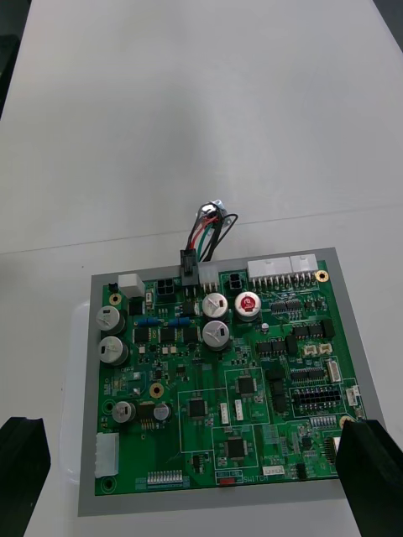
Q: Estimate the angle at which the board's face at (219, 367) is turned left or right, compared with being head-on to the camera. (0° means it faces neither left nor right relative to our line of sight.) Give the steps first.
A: Normal (right, down, forward): (-0.10, -0.40, -0.91)
Result: 3 degrees left
